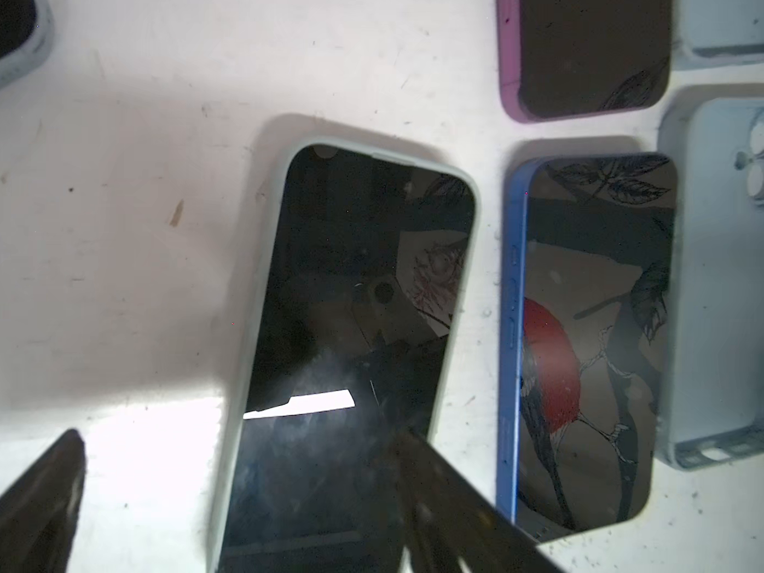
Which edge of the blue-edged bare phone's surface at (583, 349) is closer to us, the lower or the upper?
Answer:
the upper edge
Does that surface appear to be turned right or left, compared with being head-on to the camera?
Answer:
right
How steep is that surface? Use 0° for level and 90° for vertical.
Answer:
1°
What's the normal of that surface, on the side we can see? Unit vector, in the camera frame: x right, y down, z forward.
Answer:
x=0.53, y=0.21, z=-0.82
